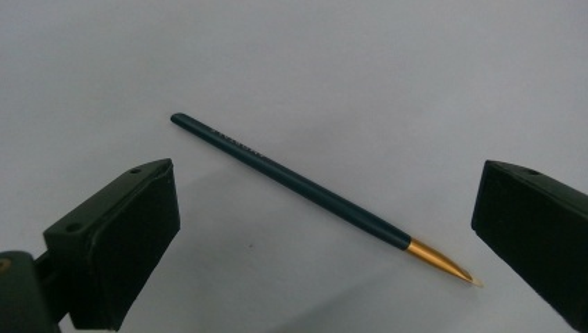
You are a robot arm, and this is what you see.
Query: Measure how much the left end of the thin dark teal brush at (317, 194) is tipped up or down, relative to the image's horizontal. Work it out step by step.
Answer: Ends: left (172, 114); right (480, 283)
Result: 29 deg up.
